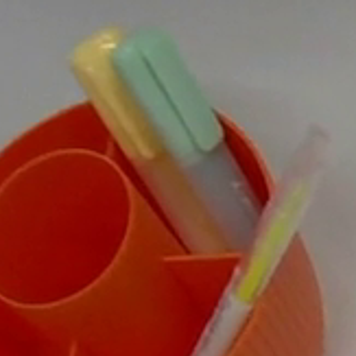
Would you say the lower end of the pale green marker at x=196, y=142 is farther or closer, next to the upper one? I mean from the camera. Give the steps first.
Ends: lower x=253, y=242; upper x=133, y=32
Axis, upper to lower (right, down, forward): (0.52, 0.84, 0.16)
Result: Farther
